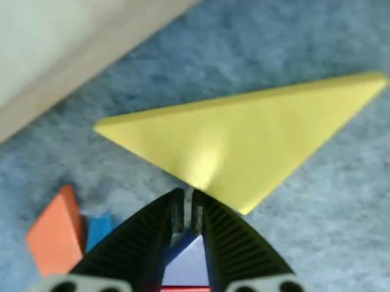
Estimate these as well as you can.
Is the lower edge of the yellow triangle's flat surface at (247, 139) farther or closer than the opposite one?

Farther

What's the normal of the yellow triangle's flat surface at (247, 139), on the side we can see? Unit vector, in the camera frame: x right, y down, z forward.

x=-0.15, y=0.53, z=-0.84

